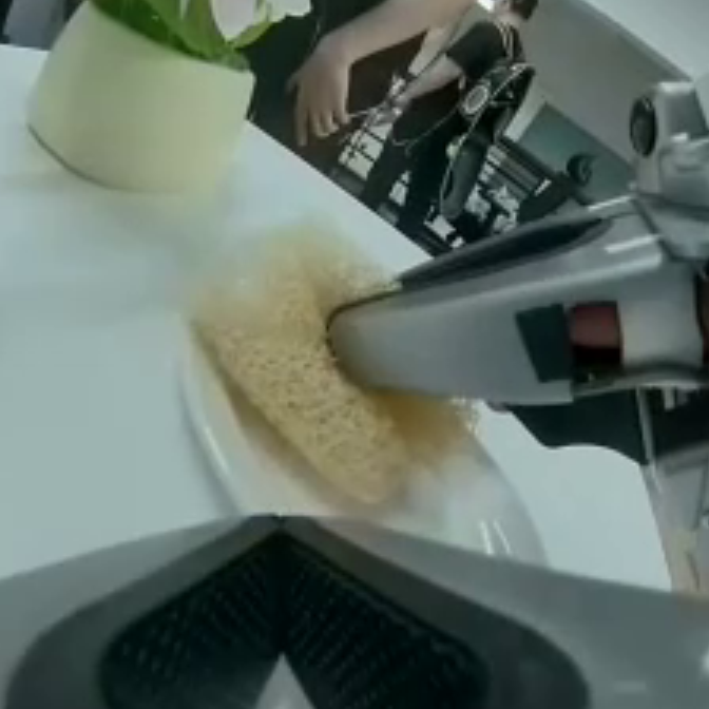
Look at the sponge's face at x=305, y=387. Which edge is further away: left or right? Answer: right
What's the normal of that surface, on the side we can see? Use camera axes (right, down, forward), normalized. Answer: [0.27, 0.03, -0.96]
